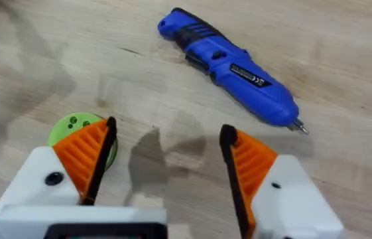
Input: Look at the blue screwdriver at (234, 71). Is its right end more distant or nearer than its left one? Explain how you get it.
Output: Ends: right (306, 134); left (166, 12)
Axis, left to right (right, down, forward): x=0.71, y=0.70, z=-0.13
Result: nearer
